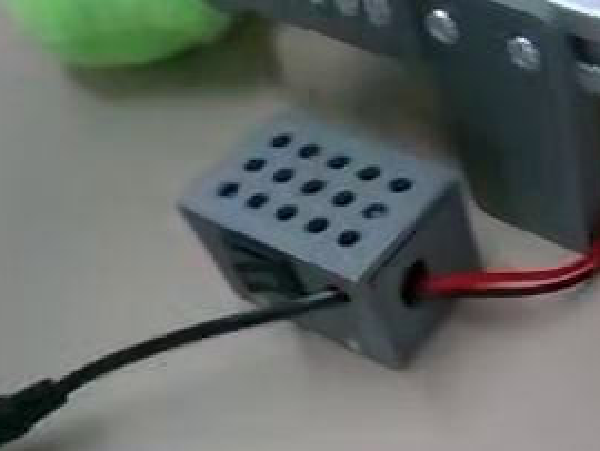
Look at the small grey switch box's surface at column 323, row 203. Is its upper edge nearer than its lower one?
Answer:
No
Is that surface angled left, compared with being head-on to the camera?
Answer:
Yes
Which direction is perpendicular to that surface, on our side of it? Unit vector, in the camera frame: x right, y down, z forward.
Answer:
x=-0.32, y=-0.71, z=-0.63
